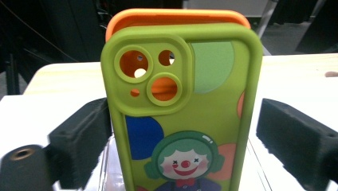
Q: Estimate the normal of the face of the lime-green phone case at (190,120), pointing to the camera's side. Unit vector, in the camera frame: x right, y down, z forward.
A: x=0.07, y=0.36, z=-0.93
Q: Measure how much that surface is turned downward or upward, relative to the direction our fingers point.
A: down by 4°
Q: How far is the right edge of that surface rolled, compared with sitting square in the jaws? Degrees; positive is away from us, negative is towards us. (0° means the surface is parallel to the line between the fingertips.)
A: 4
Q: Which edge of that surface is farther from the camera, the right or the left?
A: right
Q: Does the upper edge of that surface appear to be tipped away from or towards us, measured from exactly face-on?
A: towards
